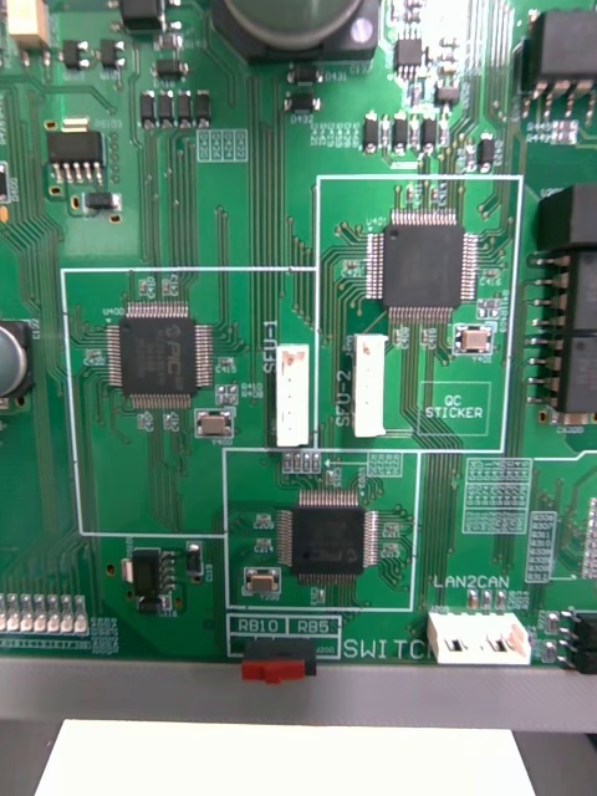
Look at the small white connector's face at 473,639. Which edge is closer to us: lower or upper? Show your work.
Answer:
Normal (right, down, forward): x=0.01, y=-0.80, z=-0.61
Result: lower
